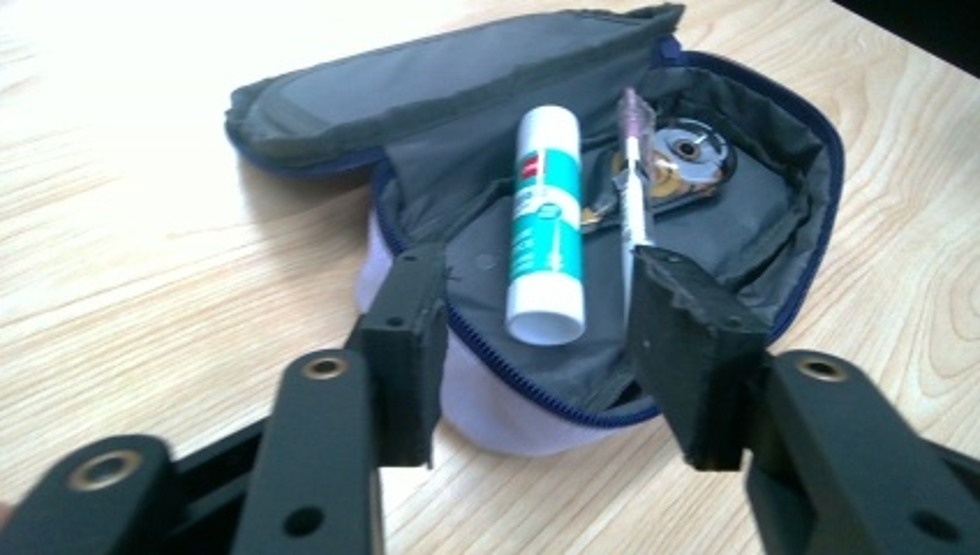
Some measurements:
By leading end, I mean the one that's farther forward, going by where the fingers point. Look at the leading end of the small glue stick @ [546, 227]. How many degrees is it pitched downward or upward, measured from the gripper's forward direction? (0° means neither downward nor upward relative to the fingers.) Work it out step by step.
Ends: upper [544, 107]; lower [547, 343]
Axis, lower to upper (right, down, forward): x=0.05, y=-0.83, z=0.55
Fingers: x=0.00, y=-0.30, z=0.95
Result: up by 39°
